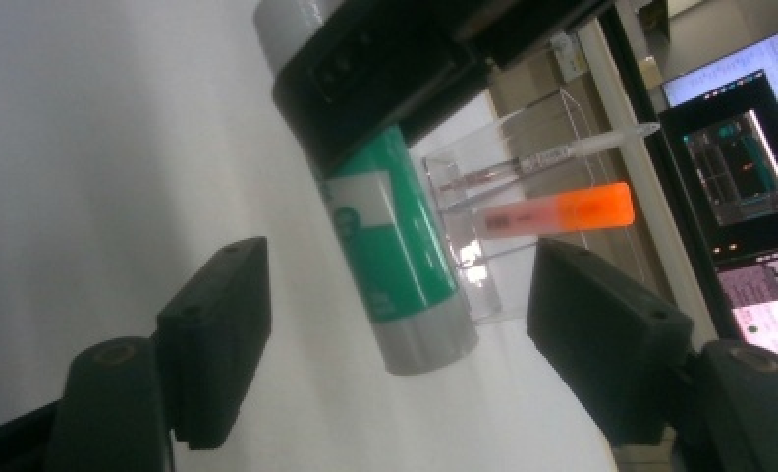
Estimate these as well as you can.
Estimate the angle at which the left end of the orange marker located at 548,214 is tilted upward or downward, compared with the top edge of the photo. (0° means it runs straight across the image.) 8° downward.
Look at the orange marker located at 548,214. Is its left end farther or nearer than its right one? Farther.
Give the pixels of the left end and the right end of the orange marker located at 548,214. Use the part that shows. 475,225 and 631,203
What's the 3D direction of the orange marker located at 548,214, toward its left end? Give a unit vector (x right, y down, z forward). (-0.81, 0.11, 0.57)
